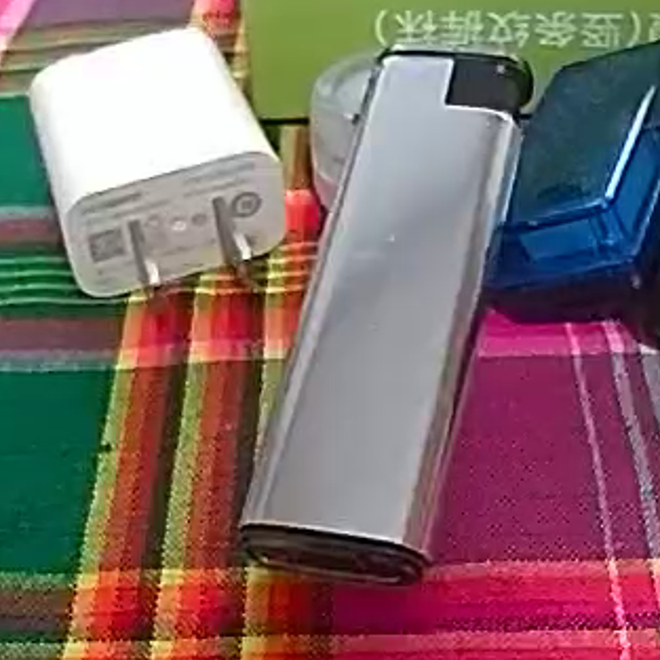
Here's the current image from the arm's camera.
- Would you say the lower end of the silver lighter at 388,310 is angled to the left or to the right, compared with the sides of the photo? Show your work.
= Ends: lower 331,580; upper 446,41
Result: left
